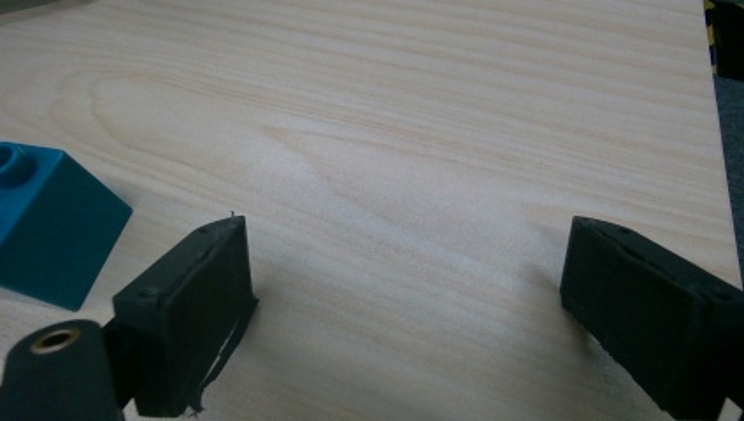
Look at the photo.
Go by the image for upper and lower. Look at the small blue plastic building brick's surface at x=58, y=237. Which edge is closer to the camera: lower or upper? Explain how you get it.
Normal (right, down, forward): x=0.98, y=0.16, z=-0.07
Result: Upper
